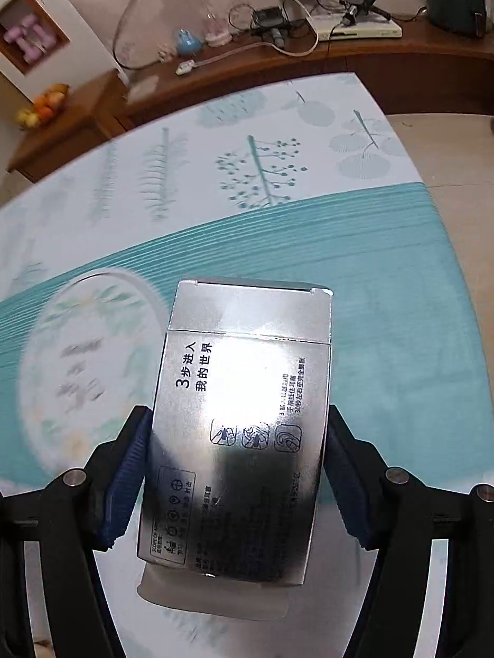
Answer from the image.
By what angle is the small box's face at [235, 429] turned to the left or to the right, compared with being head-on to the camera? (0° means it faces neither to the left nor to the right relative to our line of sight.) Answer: Left by 5°.
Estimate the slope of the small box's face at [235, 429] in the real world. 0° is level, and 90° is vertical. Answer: 13°.
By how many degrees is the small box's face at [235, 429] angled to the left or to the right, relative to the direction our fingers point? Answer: Left by 8°.
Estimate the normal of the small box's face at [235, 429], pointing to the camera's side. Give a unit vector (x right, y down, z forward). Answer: (-0.06, -0.37, -0.93)
